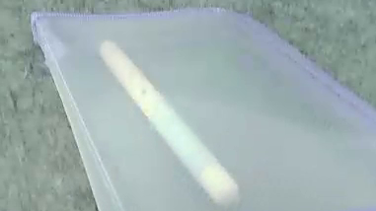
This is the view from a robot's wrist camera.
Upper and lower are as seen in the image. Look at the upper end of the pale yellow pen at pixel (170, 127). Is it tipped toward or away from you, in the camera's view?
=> away
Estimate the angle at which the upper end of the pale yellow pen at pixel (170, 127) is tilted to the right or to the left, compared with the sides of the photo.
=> 39° left
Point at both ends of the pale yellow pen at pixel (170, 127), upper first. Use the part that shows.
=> (102, 43) and (233, 203)
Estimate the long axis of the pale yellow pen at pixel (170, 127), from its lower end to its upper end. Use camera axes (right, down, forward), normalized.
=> [-0.48, -0.51, 0.71]
